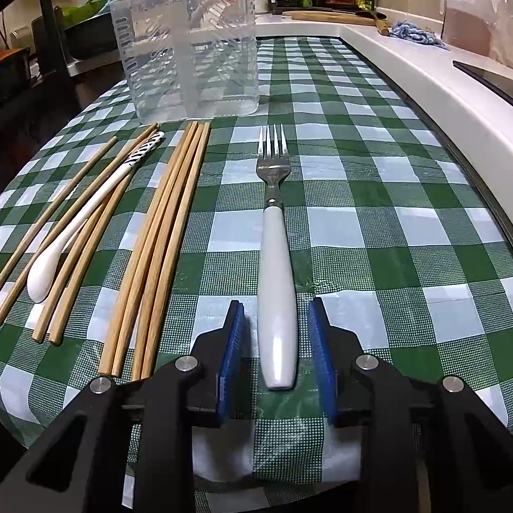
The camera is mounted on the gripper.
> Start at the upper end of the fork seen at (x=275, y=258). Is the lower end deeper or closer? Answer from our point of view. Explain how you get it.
Ends: lower (x=279, y=390); upper (x=270, y=125)
Axis, upper to lower (right, down, forward): x=-0.02, y=0.75, z=-0.66
Result: Closer
